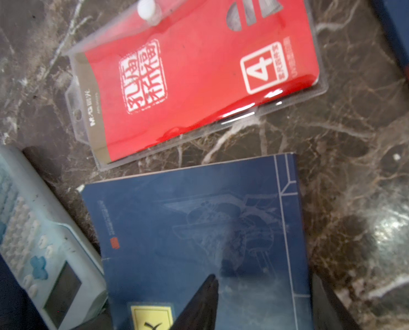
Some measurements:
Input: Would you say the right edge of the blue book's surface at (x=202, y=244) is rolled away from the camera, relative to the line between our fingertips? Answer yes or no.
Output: No
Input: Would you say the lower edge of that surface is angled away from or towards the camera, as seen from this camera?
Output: Away
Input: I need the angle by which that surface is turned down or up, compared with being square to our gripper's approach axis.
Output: Up by 22°
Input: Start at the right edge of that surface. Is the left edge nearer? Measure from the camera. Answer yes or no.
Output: No
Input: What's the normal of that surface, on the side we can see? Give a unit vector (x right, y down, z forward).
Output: [-0.50, 0.09, -0.86]
